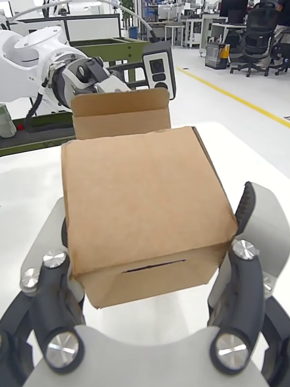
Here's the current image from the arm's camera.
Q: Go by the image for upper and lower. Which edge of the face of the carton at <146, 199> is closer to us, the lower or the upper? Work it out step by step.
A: Normal (right, down, forward): (-0.01, -0.53, -0.85)
Result: lower
